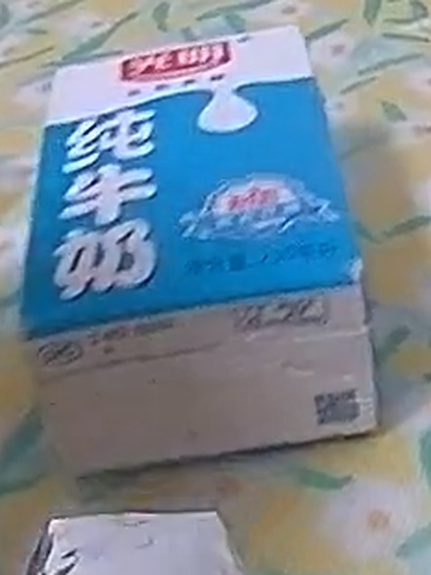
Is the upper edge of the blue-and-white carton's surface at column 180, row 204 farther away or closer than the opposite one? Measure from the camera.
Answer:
Farther away
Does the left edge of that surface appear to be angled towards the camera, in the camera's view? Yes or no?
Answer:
No
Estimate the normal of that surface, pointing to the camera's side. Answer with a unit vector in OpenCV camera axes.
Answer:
[-0.17, -0.77, -0.61]
